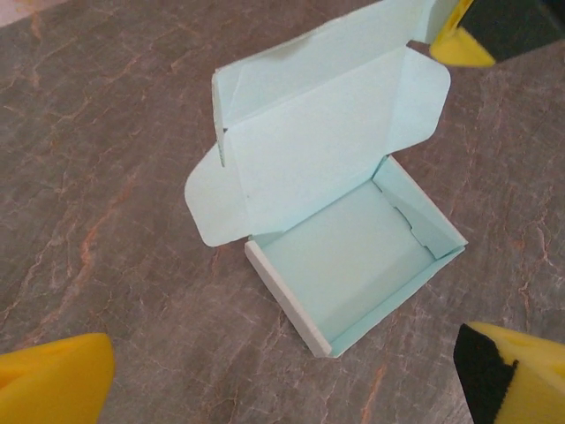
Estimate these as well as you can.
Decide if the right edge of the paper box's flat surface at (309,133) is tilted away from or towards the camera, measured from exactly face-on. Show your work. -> Normal (right, down, forward): x=0.55, y=0.69, z=-0.47
Result: Away from the camera.
